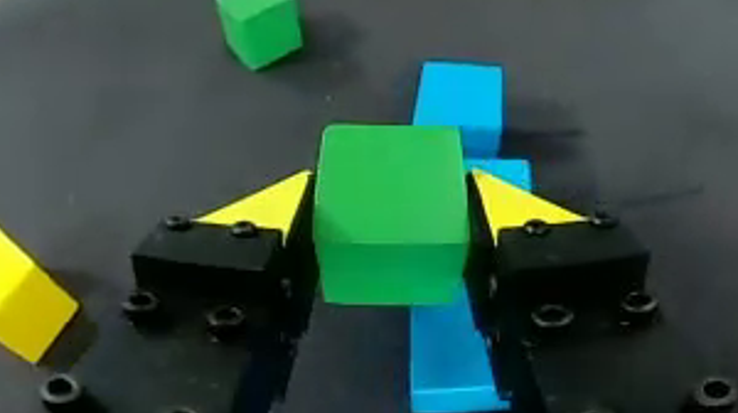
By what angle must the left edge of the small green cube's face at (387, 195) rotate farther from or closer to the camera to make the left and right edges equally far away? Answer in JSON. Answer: {"turn": "none", "degrees": 0}
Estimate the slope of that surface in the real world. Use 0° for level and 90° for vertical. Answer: 5°
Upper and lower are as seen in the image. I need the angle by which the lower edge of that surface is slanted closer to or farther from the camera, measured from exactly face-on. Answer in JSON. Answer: {"direction": "closer", "degrees": 33}
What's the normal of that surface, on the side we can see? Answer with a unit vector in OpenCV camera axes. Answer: (-0.02, -0.53, -0.85)
